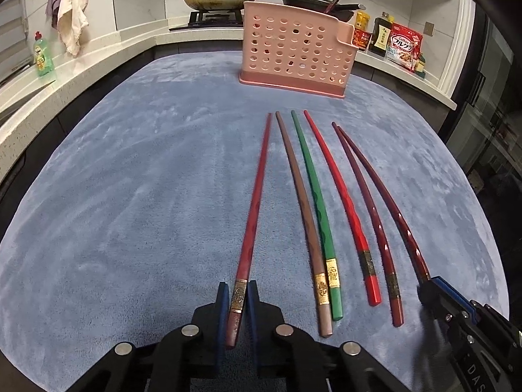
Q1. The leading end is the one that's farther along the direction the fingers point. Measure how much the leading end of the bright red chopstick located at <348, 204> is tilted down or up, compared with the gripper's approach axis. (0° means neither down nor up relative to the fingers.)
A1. 43° up.

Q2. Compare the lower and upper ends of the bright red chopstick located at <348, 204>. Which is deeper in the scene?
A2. Upper.

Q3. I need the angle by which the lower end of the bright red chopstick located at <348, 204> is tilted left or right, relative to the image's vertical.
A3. 20° right.

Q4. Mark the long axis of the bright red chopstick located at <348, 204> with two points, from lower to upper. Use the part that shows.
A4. <376, 305> and <304, 110>

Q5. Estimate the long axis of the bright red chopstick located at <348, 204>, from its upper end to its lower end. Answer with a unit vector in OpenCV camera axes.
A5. [0.08, 0.76, -0.65]

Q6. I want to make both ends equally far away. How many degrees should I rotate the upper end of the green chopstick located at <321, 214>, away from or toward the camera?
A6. Turn it 45° toward the camera.

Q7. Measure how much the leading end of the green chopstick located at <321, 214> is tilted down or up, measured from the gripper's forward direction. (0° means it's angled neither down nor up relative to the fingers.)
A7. 42° up.

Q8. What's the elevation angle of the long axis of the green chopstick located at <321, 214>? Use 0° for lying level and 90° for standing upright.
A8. 1°.

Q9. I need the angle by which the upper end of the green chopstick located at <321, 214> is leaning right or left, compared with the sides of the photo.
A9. 12° left.

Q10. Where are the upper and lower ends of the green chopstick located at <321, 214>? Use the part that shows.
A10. <291, 110> and <337, 320>

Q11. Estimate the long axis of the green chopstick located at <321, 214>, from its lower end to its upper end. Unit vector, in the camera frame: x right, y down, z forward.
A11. [-0.03, -0.75, 0.66]

